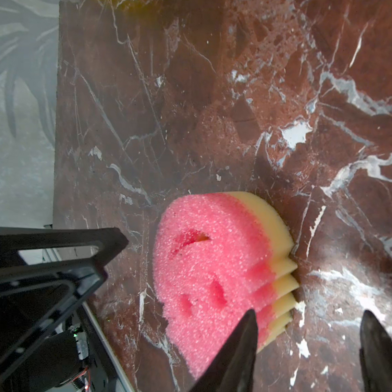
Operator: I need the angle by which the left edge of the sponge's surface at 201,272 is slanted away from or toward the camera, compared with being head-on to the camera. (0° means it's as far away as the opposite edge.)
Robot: away by 58°
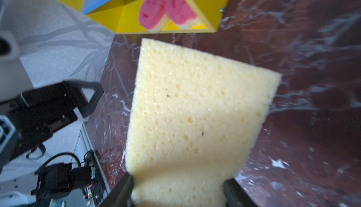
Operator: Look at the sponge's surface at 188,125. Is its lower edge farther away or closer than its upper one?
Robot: farther away
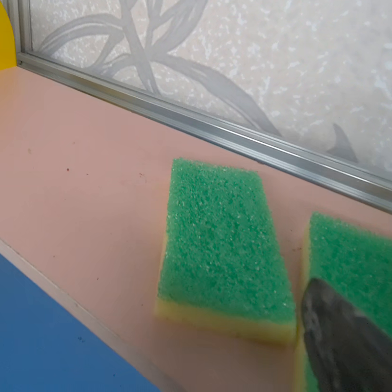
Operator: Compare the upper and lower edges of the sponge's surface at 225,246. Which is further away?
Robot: upper
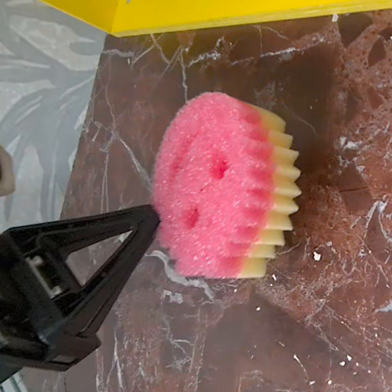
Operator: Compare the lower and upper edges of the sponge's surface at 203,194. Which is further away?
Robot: upper
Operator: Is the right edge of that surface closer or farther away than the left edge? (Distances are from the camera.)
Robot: closer
